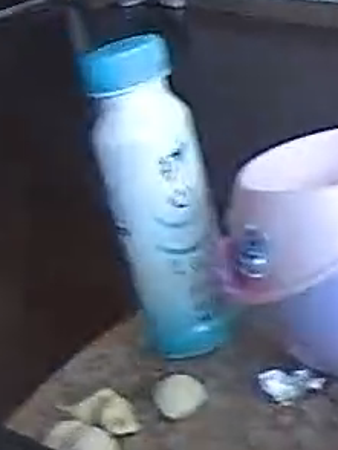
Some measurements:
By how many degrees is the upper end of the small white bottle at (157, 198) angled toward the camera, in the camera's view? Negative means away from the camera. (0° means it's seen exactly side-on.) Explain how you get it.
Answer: Ends: upper (122, 40); lower (200, 355)
Axis, lower to upper (right, down, forward): x=-0.27, y=-0.94, z=-0.23
Result: 12
